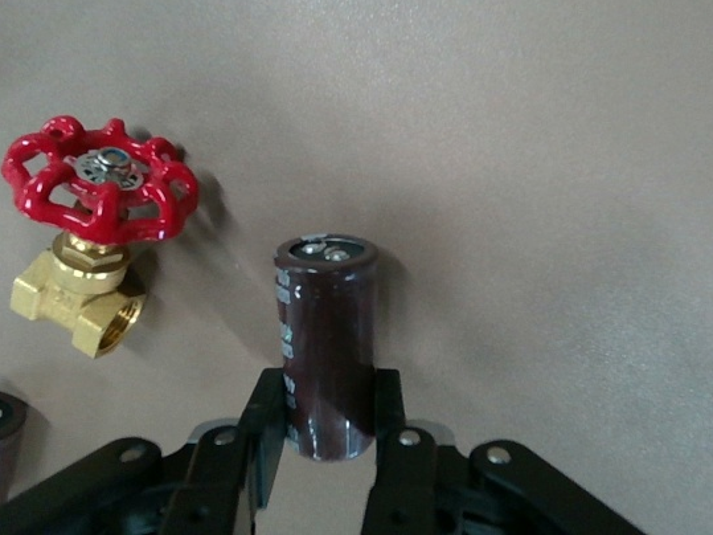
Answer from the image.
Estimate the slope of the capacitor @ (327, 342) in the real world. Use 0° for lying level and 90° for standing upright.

0°

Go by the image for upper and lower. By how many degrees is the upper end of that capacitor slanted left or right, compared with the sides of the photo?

3° left

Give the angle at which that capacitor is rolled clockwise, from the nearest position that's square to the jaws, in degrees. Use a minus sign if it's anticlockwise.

0

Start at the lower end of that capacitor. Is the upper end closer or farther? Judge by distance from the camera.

closer

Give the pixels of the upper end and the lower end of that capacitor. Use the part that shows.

(322, 234) and (332, 460)

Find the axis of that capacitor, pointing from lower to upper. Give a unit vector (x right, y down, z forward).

(-0.03, -0.96, -0.26)

